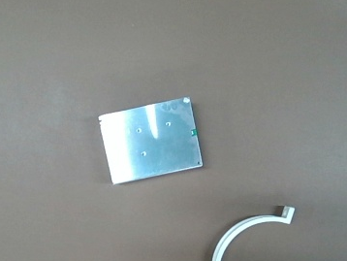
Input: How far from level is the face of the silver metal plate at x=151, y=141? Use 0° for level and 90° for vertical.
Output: 2 degrees
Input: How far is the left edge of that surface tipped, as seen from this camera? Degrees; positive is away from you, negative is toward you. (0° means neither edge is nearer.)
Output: -1
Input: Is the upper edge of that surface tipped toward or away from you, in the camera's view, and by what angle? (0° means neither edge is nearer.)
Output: 0 degrees
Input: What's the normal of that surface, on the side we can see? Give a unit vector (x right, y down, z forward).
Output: x=0.08, y=-0.03, z=-1.00
